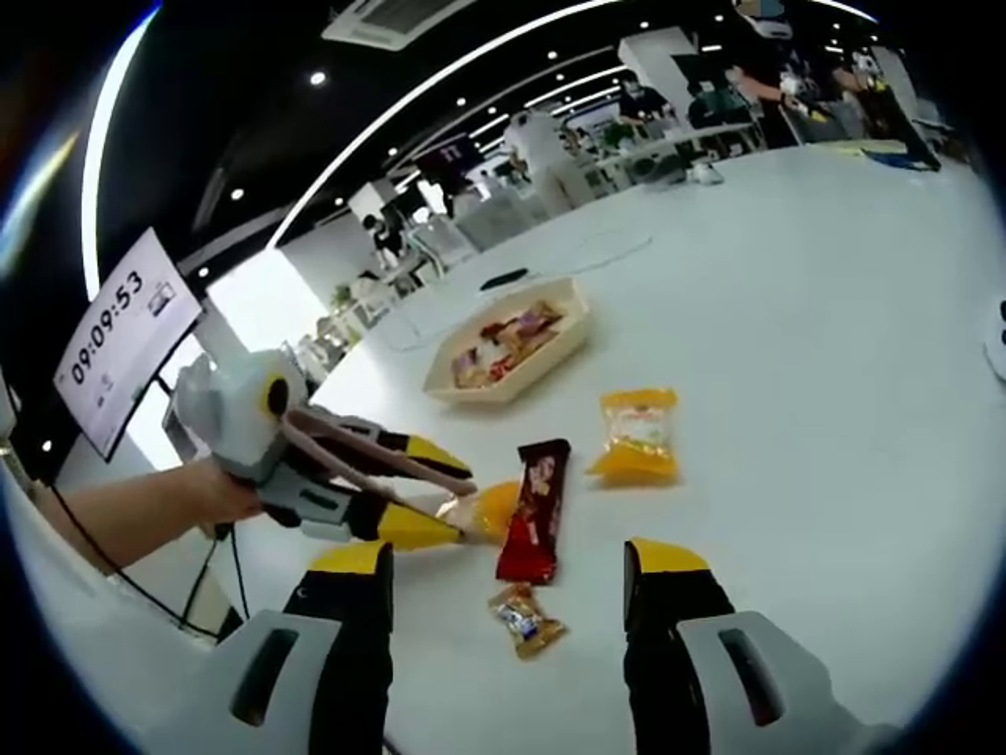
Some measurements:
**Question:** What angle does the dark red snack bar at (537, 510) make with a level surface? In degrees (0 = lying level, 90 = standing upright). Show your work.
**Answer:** Ends: lower (525, 583); upper (548, 437)
Axis, upper to lower (right, down, forward): [-0.19, 0.65, -0.73]
Up: [-0.50, -0.73, -0.47]
Result: 2°

